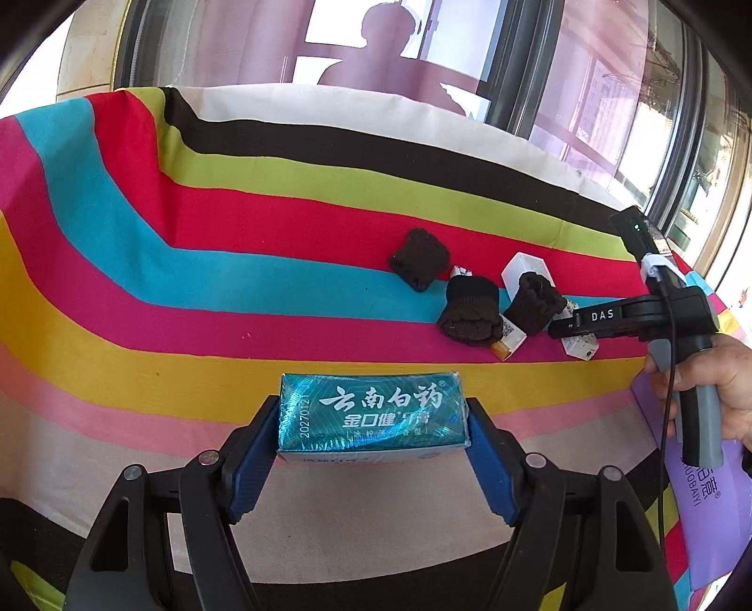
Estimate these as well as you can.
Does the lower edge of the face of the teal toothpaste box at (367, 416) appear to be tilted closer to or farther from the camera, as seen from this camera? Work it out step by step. Normal (right, down, forward): x=0.05, y=-0.53, z=-0.85
Result: closer
